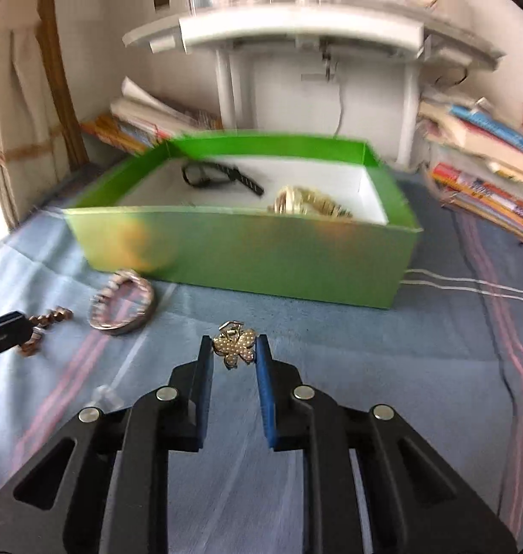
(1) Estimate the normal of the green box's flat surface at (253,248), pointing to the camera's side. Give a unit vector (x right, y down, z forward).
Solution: [-0.20, 0.70, -0.69]
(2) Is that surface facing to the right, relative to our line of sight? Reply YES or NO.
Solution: NO
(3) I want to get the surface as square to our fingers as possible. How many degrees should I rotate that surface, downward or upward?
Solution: Turn it 32° up.
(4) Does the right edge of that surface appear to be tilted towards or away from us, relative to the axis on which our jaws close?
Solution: Towards.
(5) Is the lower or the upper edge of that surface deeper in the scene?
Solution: Lower.
